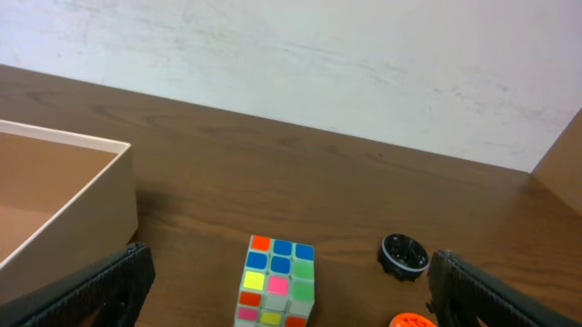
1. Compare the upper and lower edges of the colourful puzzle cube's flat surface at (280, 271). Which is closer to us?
Lower
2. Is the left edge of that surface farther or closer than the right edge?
Closer
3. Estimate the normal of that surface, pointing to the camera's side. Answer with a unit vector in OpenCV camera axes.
[0.19, -0.84, -0.51]
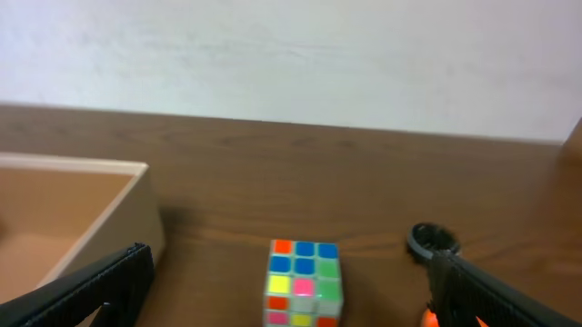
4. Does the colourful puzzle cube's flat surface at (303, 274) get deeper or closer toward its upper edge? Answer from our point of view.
Deeper
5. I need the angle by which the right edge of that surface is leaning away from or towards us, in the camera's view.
Away by 6°
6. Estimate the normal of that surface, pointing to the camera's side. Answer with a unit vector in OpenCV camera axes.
[0.05, -0.86, -0.52]
